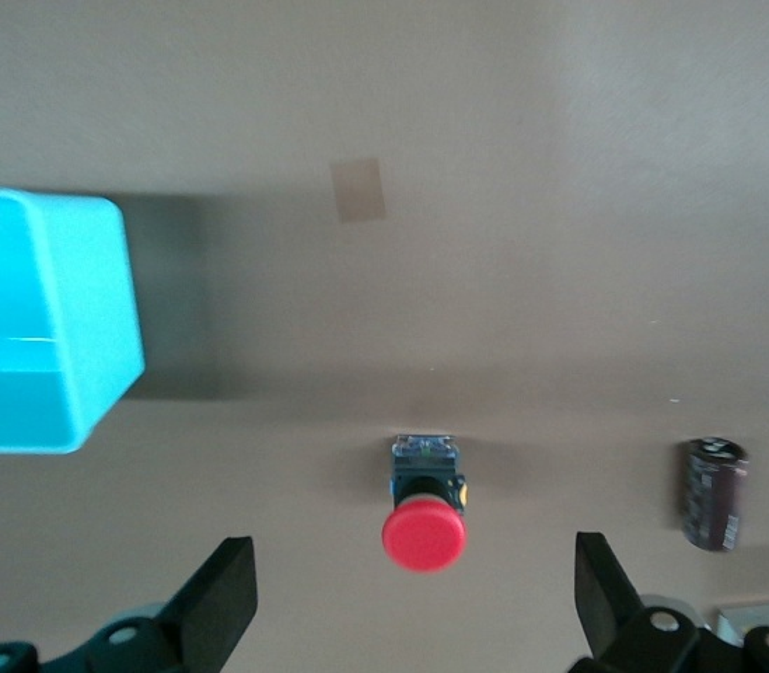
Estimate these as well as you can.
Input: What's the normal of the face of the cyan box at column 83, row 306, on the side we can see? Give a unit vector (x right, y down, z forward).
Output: (1.00, -0.01, 0.01)
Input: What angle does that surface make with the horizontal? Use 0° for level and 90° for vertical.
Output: 85°
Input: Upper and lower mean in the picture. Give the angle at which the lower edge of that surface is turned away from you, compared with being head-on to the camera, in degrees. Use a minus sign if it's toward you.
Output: -3
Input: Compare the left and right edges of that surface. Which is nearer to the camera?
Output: left
